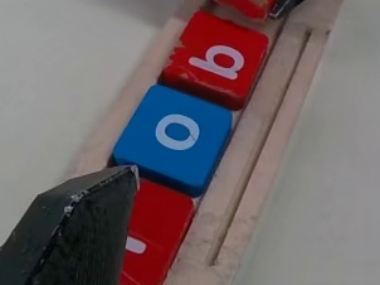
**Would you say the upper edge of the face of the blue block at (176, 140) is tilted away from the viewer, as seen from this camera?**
Yes.

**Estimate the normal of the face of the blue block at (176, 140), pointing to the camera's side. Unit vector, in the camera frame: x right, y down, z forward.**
x=0.04, y=-0.51, z=-0.86

